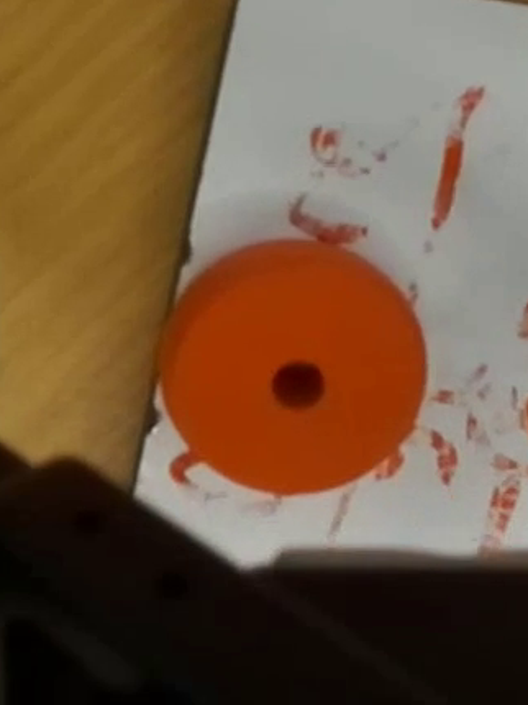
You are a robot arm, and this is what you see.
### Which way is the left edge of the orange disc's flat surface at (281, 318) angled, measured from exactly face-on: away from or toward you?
toward

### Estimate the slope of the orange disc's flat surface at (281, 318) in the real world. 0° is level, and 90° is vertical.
5 degrees

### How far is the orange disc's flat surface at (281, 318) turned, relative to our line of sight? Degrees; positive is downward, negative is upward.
19

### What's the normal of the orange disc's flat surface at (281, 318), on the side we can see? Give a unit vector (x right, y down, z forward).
[0.12, 0.35, -0.93]

